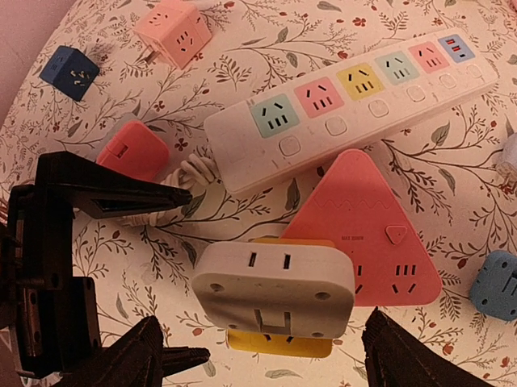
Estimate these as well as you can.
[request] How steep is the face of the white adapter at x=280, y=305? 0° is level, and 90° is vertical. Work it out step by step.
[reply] Normal (right, down, forward): x=-0.18, y=0.61, z=-0.77
Up: x=-0.20, y=-0.21, z=-0.96
Result: 49°.
